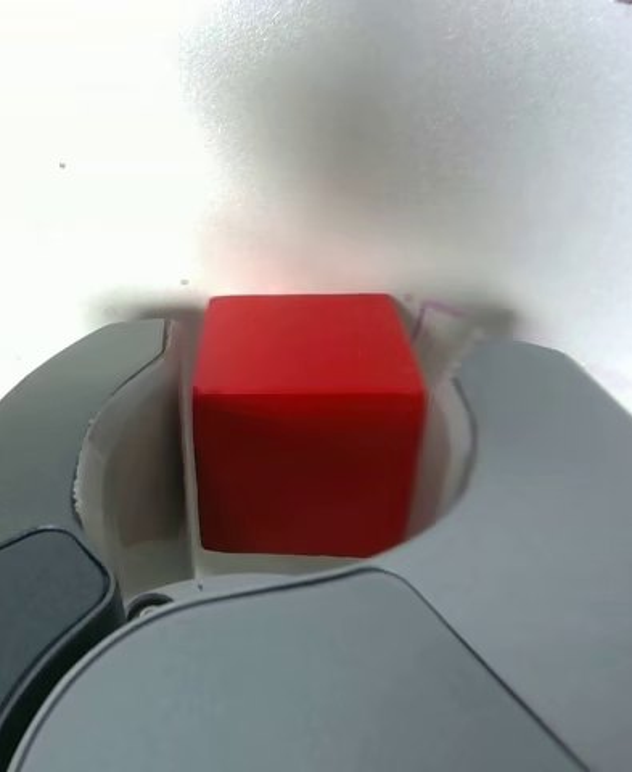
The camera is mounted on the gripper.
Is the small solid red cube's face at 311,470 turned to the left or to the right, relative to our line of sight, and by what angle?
1° right
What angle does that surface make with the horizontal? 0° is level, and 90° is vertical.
3°
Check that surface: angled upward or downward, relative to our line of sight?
down
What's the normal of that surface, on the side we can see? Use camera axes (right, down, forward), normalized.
(0.02, 0.51, -0.86)
